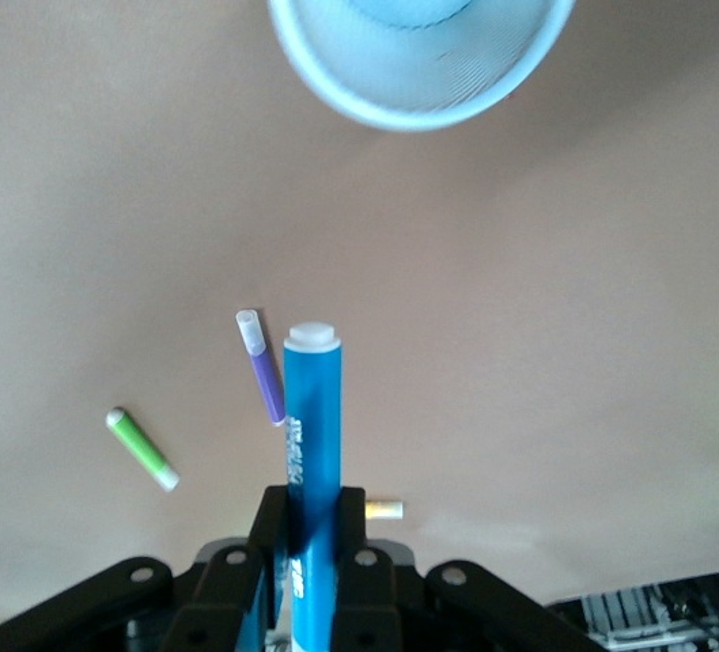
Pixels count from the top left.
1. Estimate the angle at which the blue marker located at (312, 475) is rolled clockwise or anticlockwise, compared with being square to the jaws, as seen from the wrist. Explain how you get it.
Ends: lower (312, 651); upper (312, 323)
Axis, upper to lower (right, down, forward): [-0.02, 0.97, 0.23]
Fingers: [-0.02, -0.11, 0.99]
Result: clockwise by 2°
